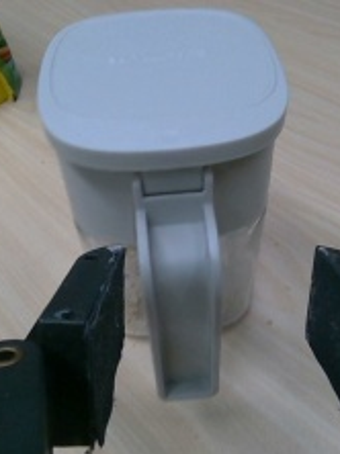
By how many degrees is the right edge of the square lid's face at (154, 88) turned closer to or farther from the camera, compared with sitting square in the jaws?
Closer to the camera by 2°.
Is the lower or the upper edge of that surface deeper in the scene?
The upper edge.
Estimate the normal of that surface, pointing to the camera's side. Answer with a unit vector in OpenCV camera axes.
x=-0.03, y=-0.65, z=-0.76
